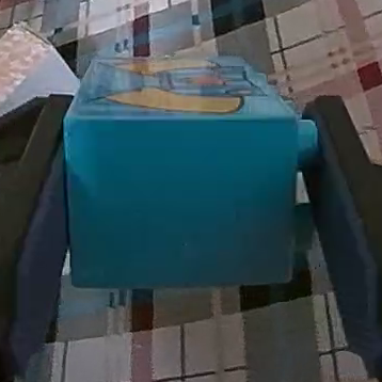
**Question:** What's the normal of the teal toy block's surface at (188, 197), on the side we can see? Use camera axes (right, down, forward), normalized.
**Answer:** x=0.02, y=0.37, z=-0.93

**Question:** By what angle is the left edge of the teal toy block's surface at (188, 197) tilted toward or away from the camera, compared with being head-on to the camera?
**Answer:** 1° toward

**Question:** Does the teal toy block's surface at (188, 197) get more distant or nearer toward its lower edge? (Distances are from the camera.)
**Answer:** more distant

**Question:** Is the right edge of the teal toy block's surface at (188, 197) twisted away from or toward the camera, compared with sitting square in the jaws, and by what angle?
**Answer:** 1° away

